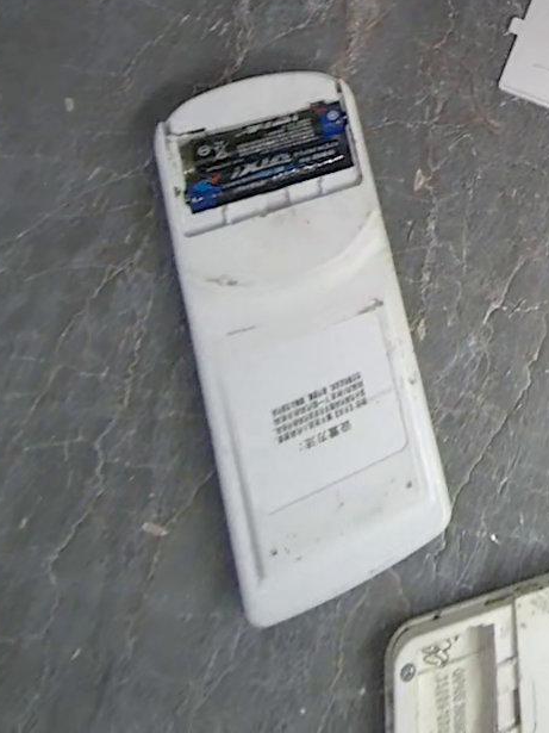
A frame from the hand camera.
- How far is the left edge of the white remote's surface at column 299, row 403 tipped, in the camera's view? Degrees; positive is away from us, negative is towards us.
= 2
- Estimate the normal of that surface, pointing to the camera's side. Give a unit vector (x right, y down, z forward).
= (-0.06, 0.00, -1.00)
